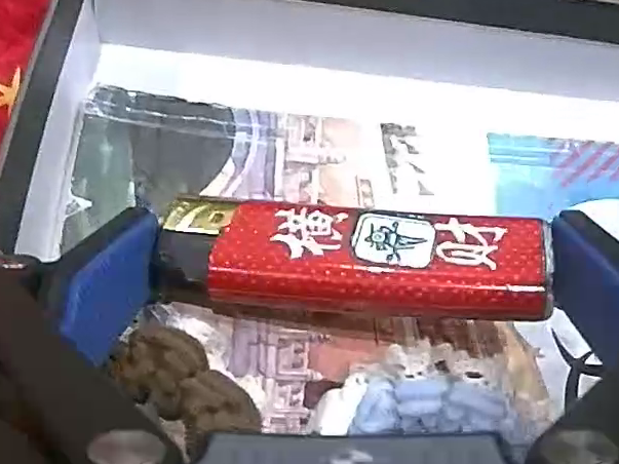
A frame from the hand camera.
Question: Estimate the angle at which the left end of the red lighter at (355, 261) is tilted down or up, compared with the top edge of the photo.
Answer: up by 4°

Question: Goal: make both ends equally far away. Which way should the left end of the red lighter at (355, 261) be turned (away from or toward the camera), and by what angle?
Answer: turn it toward the camera by 4°

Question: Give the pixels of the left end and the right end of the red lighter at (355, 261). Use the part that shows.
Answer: (158, 242) and (552, 271)

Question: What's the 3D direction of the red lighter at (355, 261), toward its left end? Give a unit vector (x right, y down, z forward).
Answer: (-0.99, -0.08, 0.13)

